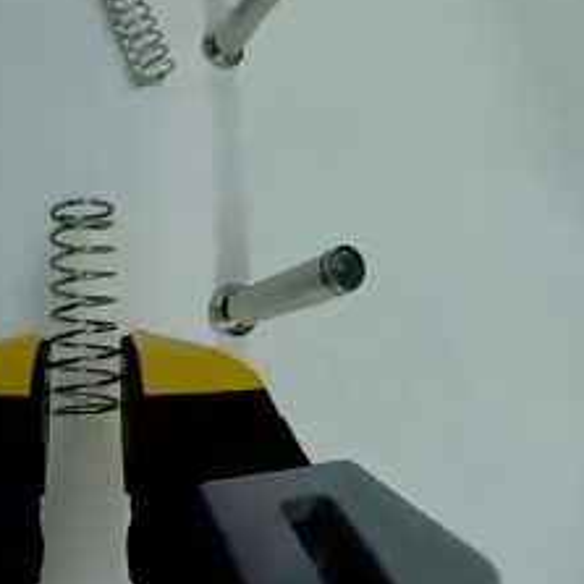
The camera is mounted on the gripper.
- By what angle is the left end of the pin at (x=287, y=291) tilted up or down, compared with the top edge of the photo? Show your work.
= Ends: left (x=210, y=318); right (x=363, y=260)
Result: down by 20°
